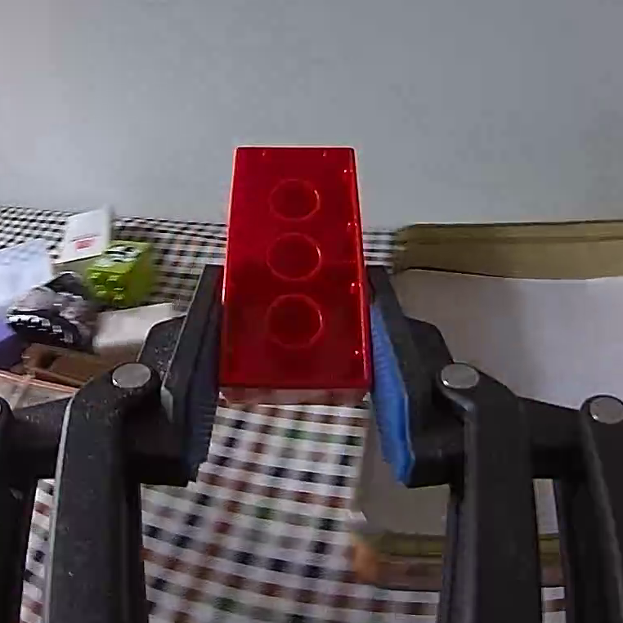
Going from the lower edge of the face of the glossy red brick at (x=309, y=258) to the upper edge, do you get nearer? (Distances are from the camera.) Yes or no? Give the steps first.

Normal (right, down, forward): x=0.02, y=-0.32, z=-0.95
Result: no

